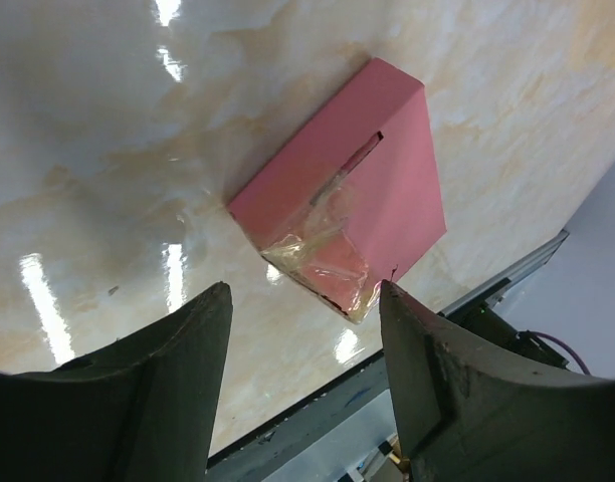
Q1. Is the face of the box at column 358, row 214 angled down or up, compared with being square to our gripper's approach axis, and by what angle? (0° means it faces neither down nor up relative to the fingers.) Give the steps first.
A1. Normal (right, down, forward): (0.61, 0.58, -0.53)
Fingers: (0.00, -0.76, 0.65)
Result: Up by 2 deg

